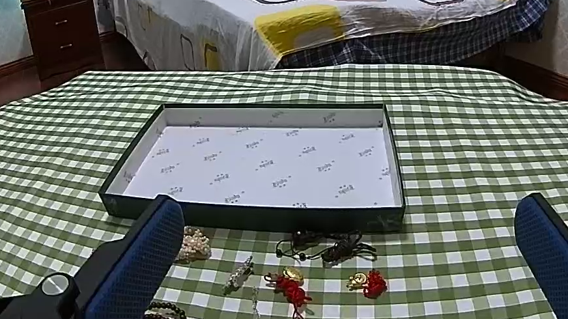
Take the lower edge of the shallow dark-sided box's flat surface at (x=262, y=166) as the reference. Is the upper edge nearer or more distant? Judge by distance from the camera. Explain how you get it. Normal (right, down, forward): [-0.08, -0.80, -0.60]
Result: more distant
